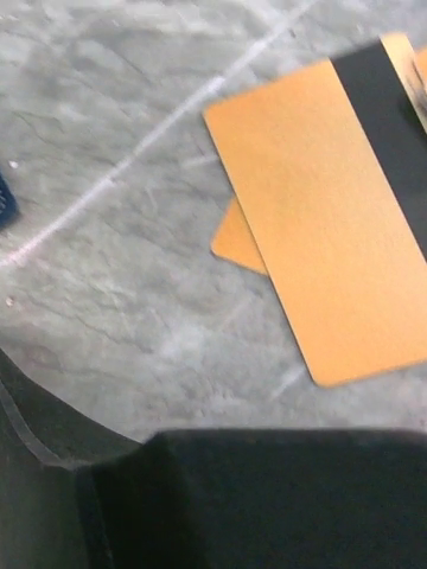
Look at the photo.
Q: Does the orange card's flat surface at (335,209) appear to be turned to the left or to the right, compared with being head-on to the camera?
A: right
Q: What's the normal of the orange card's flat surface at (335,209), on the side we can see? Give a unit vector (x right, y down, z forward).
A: (0.24, -0.05, -0.97)
